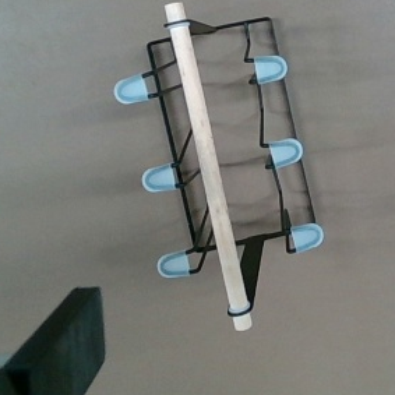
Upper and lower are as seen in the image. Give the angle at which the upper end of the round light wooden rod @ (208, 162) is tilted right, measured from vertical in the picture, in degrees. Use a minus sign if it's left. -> -12
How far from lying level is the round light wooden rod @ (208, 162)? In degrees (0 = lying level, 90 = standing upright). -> 0 degrees.
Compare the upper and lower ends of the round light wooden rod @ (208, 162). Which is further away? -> The lower end.
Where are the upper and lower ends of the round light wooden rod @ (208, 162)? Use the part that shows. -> (174, 3) and (244, 330)
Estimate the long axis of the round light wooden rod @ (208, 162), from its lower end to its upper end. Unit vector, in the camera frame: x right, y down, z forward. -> (-0.22, -0.95, -0.22)
